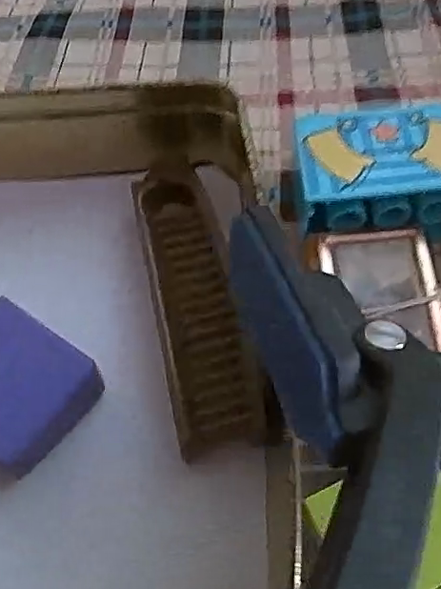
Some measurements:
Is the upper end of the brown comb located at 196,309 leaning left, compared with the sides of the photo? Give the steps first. Ends: upper 163,164; lower 226,452
Result: yes
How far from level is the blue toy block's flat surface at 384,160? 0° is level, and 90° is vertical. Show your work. Normal (right, down, forward): x=-0.03, y=-0.48, z=-0.87
Up: x=-0.01, y=-0.49, z=-0.87
Result: 1°
